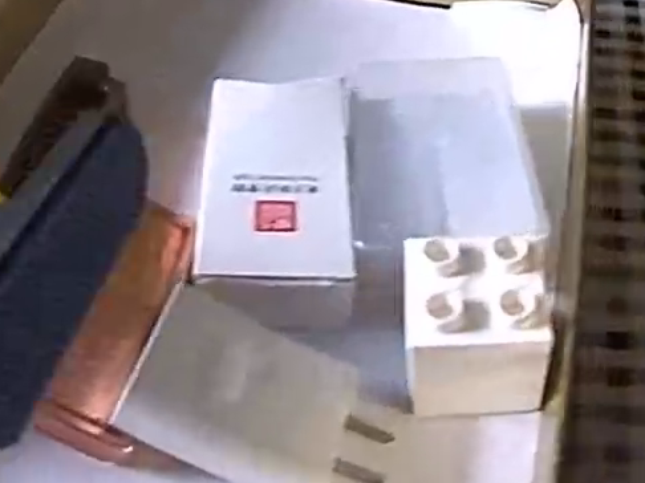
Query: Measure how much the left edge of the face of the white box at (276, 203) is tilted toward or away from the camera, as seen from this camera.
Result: Away from the camera by 4 degrees
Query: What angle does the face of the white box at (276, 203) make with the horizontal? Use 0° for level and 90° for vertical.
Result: 1 degree
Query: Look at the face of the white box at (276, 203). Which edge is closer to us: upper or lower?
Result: The lower edge
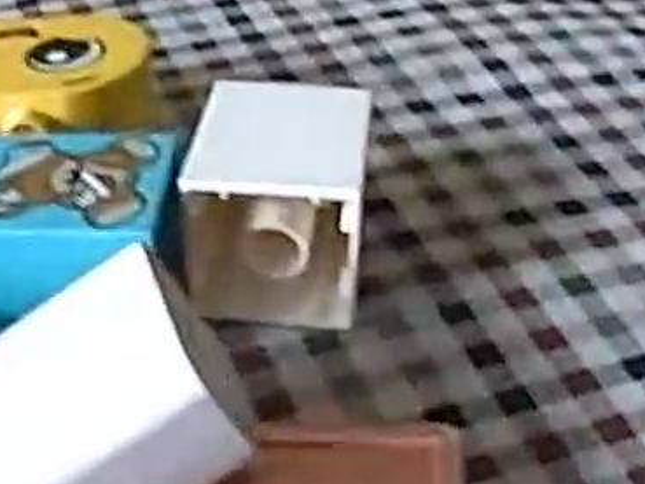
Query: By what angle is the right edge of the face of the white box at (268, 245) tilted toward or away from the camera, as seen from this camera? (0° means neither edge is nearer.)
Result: Toward the camera by 7 degrees
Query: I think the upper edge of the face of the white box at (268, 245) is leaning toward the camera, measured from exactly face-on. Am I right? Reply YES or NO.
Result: YES
